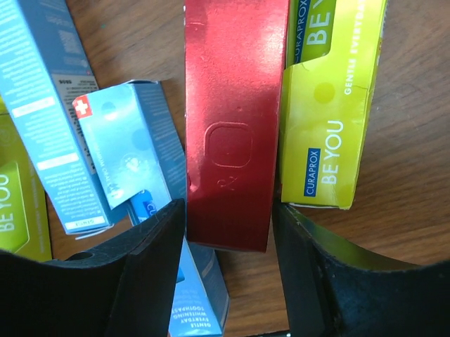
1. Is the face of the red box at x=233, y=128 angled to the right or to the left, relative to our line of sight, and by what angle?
to the left by 8°
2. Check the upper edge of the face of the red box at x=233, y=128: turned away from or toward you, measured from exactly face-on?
toward me
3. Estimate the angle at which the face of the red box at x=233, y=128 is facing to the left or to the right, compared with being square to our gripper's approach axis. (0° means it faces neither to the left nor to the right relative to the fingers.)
to the left by 10°
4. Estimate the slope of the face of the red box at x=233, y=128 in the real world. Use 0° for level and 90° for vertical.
2°
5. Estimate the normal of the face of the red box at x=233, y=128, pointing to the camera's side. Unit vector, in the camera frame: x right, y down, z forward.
(-0.17, 0.28, -0.94)
